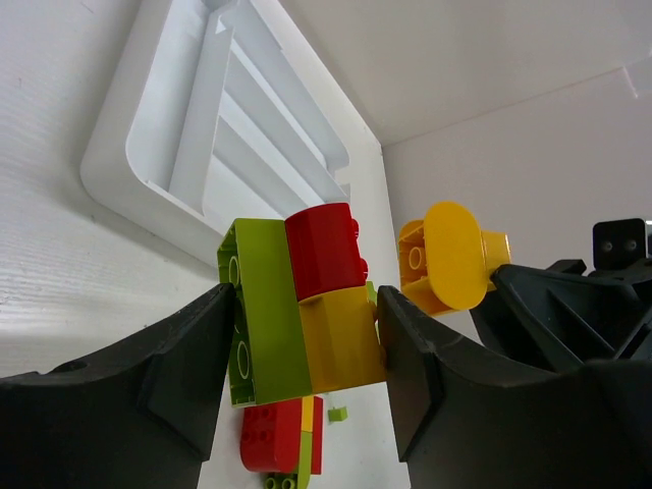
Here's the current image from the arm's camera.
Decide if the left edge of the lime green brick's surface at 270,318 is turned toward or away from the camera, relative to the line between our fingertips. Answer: toward
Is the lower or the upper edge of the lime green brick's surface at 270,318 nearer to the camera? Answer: lower
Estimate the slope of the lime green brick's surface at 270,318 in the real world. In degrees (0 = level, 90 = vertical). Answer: 48°
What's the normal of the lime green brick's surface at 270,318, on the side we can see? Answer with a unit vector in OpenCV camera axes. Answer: x=0.26, y=-0.36, z=-0.90
